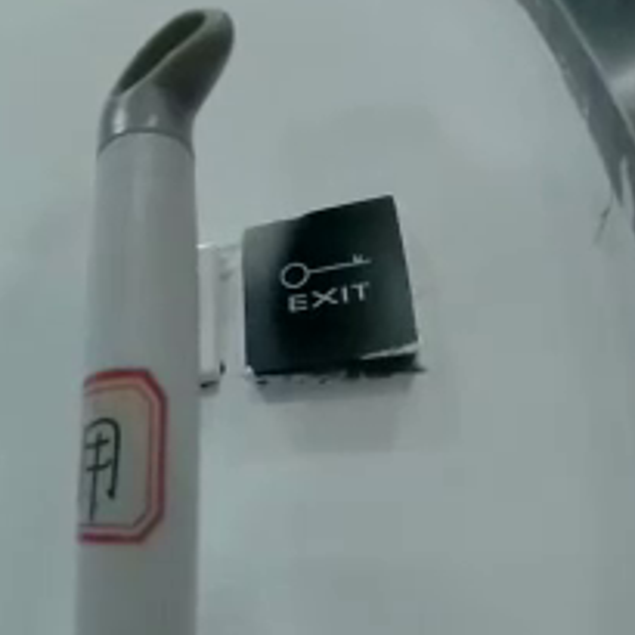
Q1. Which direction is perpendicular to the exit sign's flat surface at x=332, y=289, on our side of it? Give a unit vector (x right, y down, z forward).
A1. (-0.23, -0.41, -0.88)

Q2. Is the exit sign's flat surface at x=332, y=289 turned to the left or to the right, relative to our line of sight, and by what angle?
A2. 13 deg to the left.

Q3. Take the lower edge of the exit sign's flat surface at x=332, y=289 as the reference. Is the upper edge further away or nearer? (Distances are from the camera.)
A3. Further away.

